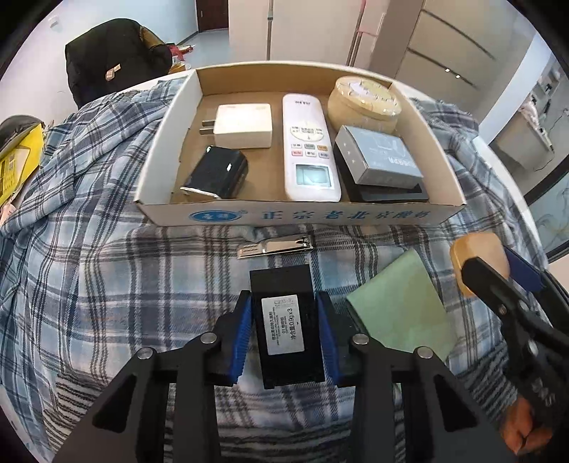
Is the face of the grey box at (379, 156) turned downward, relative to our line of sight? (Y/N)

N

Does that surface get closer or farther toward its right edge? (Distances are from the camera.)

Farther

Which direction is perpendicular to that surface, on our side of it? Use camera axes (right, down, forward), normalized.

x=0.24, y=-0.40, z=-0.88

